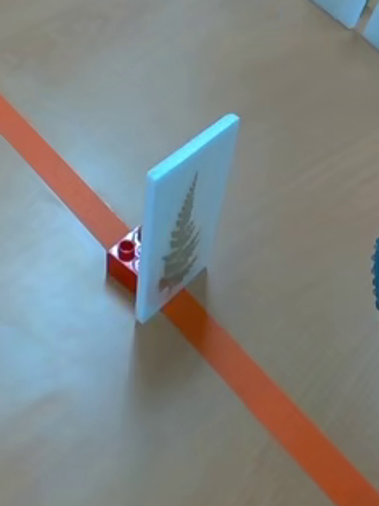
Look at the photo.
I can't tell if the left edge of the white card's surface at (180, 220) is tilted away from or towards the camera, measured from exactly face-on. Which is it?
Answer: towards
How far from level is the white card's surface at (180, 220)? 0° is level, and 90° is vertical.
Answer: 82 deg
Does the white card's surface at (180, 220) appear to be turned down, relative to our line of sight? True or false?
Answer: true
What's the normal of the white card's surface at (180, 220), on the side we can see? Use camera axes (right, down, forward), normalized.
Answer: (0.78, 0.54, -0.33)
